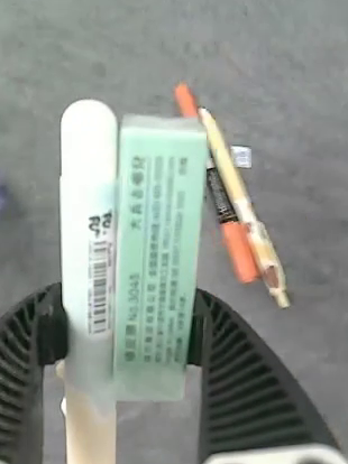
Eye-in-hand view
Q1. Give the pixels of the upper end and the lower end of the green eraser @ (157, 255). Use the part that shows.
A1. (163, 116) and (150, 400)

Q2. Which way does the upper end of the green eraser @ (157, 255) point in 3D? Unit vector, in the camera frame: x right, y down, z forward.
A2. (0.05, -0.93, -0.36)

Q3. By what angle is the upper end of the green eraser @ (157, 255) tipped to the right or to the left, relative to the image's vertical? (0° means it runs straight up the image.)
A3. 3 deg right

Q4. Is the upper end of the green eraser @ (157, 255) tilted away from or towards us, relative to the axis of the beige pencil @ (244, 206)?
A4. Towards

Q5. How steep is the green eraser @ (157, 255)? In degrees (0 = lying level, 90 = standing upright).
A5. 32 deg

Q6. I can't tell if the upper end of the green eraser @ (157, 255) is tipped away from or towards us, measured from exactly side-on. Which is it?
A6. Towards

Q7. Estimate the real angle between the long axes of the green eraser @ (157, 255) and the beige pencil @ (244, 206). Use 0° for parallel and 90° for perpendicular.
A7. 36 deg

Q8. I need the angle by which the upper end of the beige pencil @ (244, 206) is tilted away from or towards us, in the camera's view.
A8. 5 deg away

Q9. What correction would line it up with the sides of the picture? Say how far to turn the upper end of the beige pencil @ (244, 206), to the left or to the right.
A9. Turn it 24 deg right

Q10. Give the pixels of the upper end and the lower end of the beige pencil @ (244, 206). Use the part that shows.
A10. (201, 108) and (288, 306)

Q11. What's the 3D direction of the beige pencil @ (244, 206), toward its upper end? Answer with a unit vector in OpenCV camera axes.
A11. (-0.38, -0.92, 0.09)

